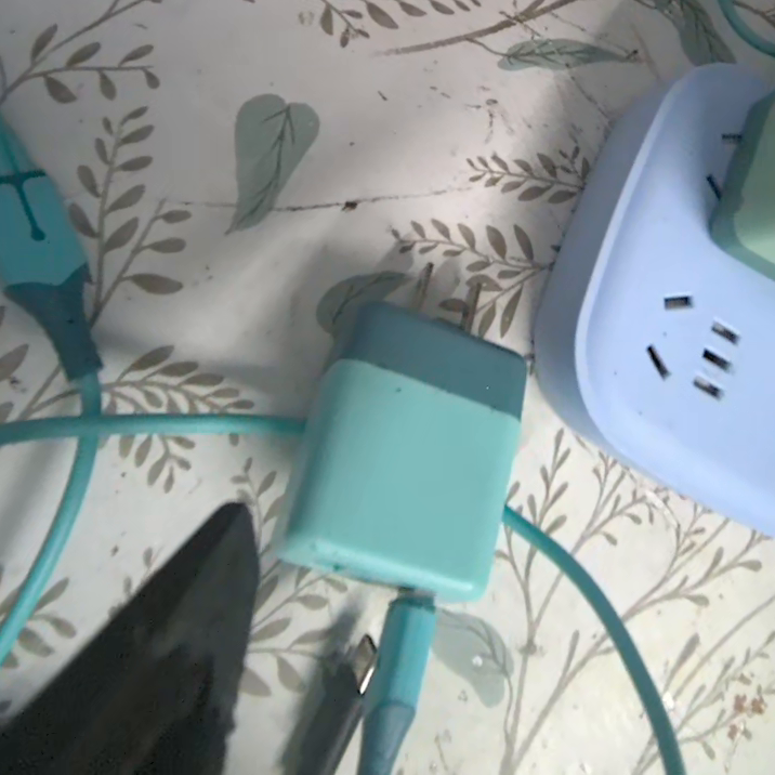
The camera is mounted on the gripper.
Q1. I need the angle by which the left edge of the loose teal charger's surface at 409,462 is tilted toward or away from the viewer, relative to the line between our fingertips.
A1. 24 degrees toward

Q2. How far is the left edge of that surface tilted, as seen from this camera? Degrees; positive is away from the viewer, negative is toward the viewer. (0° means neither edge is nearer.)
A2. -15

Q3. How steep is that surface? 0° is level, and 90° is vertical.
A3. 13 degrees

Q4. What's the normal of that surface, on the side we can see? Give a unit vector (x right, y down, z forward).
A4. [0.23, -0.11, -0.97]

